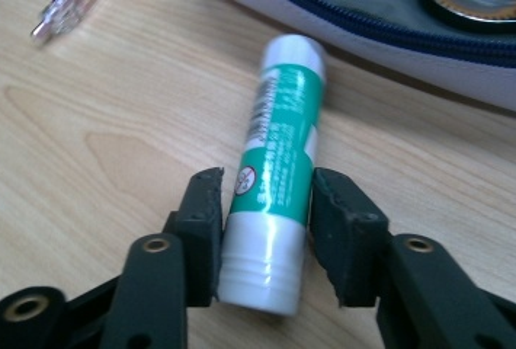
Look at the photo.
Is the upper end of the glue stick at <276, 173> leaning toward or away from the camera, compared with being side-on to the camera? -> away from the camera
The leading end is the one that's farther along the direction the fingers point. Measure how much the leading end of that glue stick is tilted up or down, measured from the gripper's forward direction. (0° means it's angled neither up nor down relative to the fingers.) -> 49° up
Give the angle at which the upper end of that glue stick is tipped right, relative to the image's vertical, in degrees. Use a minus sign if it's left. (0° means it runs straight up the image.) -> 9
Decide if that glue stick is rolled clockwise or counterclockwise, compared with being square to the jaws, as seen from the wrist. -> clockwise
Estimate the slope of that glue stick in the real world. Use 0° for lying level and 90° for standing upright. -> 0°
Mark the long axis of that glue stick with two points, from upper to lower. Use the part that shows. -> <298, 35> and <254, 309>
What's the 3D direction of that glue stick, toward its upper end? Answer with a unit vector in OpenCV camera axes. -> (0.17, -0.90, 0.39)
